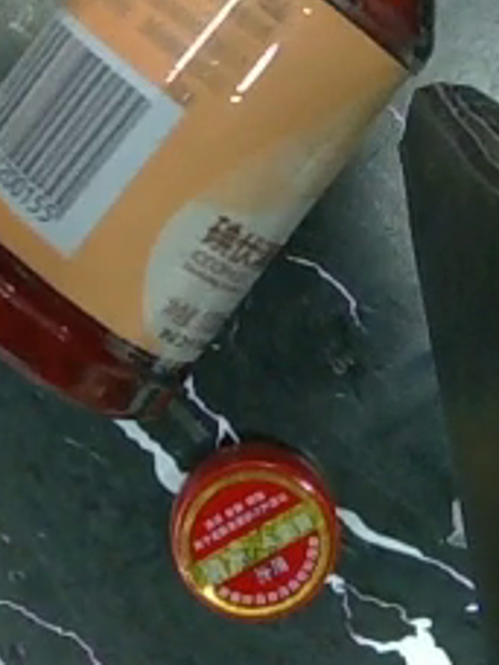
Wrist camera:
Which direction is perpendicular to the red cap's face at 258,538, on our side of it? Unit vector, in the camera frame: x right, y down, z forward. (0.04, 0.29, -0.96)
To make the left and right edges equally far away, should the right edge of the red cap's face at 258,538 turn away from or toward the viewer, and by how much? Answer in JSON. {"turn": "toward", "degrees": 3}
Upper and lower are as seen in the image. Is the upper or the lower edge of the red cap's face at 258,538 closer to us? the upper edge
